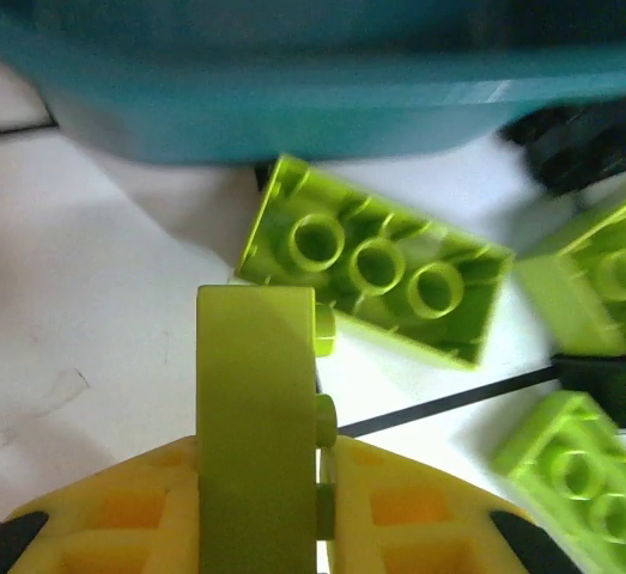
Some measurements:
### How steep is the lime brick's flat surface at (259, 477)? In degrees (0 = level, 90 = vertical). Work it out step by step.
Normal (right, down, forward): (0.13, -0.09, -0.99)
Up: (0.27, -0.10, -0.96)
Result: 8 deg.

